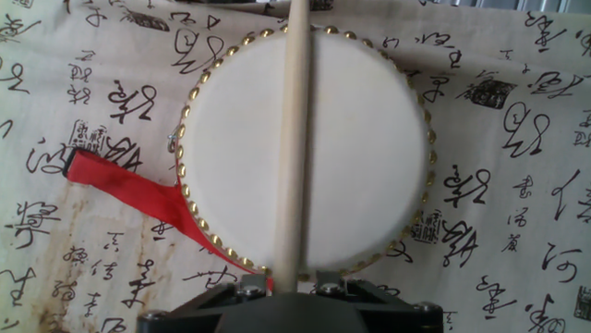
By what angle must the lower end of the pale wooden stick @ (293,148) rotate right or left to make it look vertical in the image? Turn it 3 degrees right.
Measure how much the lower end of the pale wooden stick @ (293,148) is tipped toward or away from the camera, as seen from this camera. 3 degrees toward.
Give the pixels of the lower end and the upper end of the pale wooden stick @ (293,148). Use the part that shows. (286,293) and (300,0)
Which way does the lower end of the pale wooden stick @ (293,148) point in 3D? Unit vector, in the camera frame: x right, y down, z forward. (-0.05, 1.00, -0.01)
